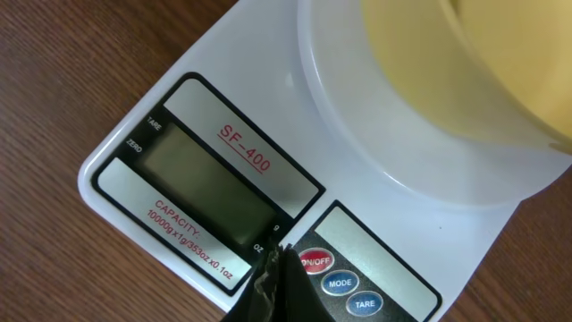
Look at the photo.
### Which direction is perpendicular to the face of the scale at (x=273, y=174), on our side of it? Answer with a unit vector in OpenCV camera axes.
[0.14, 0.05, -0.99]

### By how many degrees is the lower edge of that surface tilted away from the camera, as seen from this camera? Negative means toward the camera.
6

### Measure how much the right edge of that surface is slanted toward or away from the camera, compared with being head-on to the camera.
6° away

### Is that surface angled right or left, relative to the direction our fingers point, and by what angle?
9° right

